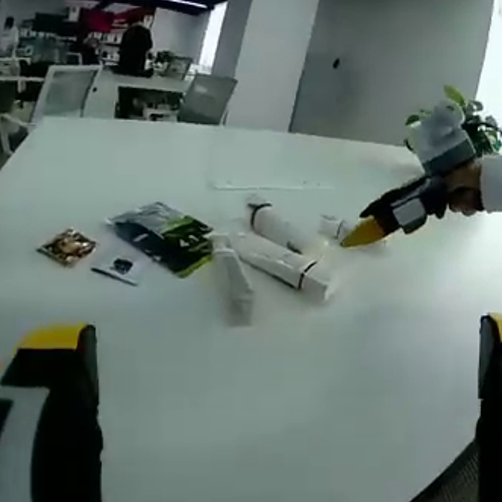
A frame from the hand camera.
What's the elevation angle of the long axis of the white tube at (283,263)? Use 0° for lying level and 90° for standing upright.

6 degrees.

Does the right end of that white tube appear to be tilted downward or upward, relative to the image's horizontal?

Down.

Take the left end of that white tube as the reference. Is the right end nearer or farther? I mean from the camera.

Nearer.

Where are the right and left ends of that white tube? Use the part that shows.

(332,286) and (234,239)

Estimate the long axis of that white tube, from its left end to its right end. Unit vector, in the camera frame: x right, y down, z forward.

(0.73, 0.37, -0.57)

